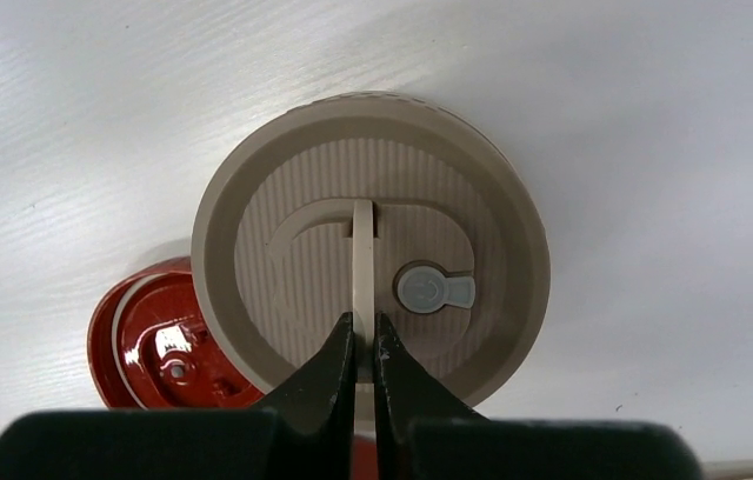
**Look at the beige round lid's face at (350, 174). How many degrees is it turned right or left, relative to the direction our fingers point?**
7 deg left

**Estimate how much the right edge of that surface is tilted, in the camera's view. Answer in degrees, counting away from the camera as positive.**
-8

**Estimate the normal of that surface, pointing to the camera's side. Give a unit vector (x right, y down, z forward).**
x=-0.08, y=0.17, z=-0.98

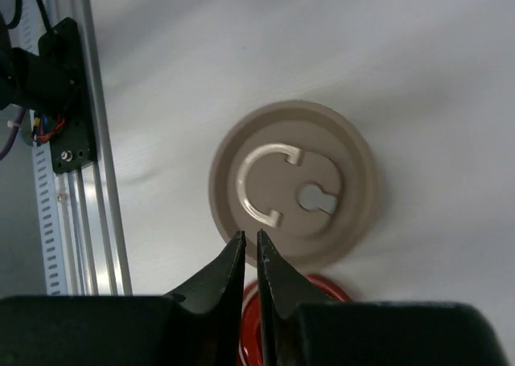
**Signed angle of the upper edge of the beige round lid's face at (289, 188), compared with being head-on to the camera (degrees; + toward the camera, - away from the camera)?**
-6

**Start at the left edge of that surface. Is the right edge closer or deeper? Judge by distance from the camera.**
Closer

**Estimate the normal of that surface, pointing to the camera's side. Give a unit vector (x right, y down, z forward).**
x=-0.41, y=-0.12, z=-0.91

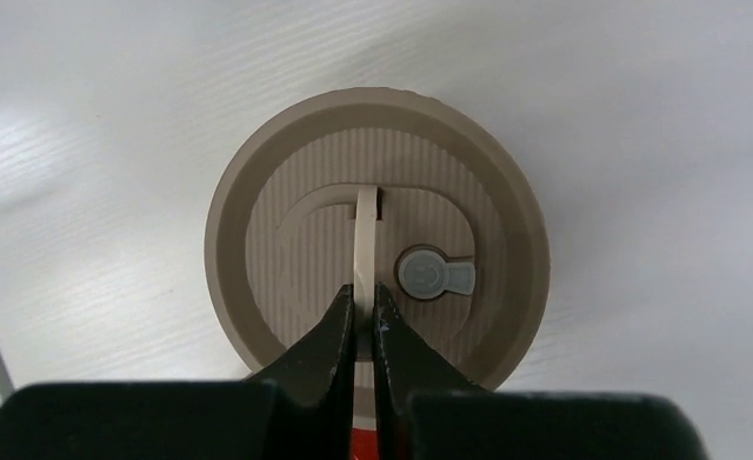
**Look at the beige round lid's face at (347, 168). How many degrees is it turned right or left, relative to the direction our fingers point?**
13 deg left

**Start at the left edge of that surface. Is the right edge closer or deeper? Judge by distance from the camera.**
Closer

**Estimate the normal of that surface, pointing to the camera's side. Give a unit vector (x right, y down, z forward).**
x=-0.15, y=0.11, z=-0.98

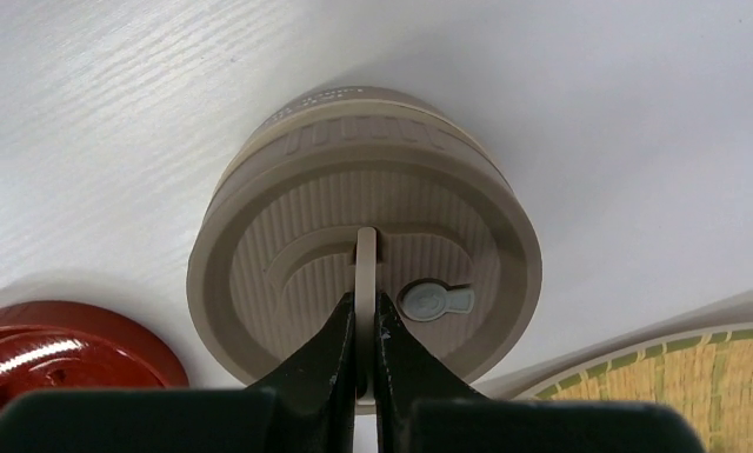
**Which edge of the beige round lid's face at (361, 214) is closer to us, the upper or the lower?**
Upper

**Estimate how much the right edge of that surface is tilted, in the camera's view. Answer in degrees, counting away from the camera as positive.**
1

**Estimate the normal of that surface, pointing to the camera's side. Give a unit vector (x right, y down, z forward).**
x=0.04, y=0.50, z=-0.86

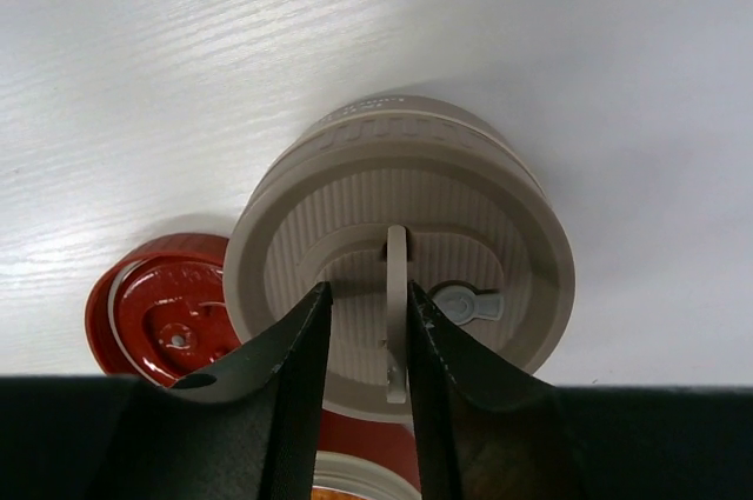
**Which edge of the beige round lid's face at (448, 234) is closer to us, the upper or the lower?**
Upper

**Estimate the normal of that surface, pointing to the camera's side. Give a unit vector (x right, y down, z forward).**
x=-0.08, y=0.49, z=-0.87

